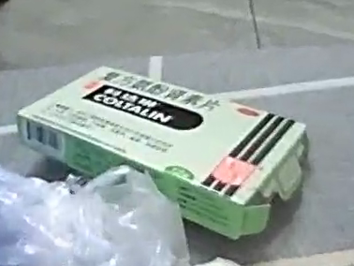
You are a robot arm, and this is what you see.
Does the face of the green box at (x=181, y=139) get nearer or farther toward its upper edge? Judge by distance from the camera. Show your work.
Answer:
Normal (right, down, forward): [0.01, -0.84, -0.55]
Result: farther
